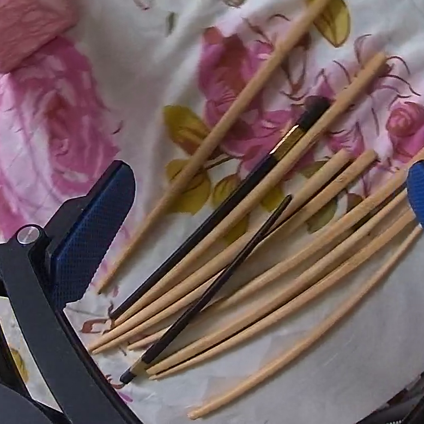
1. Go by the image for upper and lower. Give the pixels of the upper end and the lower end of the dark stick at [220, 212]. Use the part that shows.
[326, 98] and [111, 318]
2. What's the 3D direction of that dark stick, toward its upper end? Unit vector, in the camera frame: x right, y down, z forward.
[0.66, -0.70, -0.29]
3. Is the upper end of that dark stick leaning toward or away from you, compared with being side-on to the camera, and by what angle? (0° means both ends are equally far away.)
20 degrees toward me
